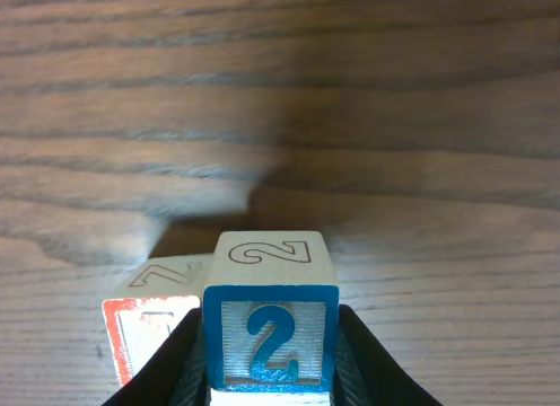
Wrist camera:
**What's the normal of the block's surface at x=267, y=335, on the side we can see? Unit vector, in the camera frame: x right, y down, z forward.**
x=0.02, y=0.21, z=-0.98

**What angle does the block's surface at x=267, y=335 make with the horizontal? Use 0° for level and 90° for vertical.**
5 degrees

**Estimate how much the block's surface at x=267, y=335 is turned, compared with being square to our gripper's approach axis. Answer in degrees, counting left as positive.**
1

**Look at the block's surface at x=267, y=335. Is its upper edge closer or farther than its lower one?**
closer

